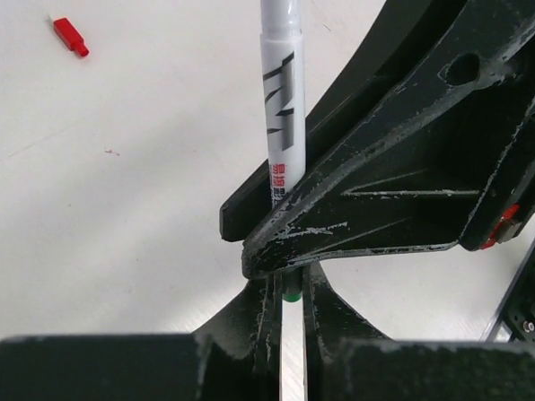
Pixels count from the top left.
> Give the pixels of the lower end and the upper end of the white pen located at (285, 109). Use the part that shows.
(286, 205) and (283, 0)
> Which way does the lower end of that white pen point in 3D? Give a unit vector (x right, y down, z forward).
(0.04, 0.78, 0.62)
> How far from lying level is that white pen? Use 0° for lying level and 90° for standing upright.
51°.
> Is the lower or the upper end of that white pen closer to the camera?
Upper.
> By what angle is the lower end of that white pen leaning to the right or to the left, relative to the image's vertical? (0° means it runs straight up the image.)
Right by 1°.
